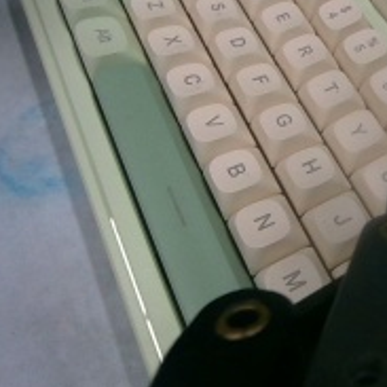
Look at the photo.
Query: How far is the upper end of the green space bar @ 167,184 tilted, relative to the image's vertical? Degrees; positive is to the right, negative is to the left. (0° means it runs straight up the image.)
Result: -24
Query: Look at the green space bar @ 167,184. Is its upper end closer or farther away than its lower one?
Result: Farther away
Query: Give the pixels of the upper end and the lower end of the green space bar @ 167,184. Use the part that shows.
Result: 111,56 and 220,304
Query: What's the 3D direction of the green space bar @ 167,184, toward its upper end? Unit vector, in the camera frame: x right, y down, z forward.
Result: x=-0.34, y=-0.78, z=0.52
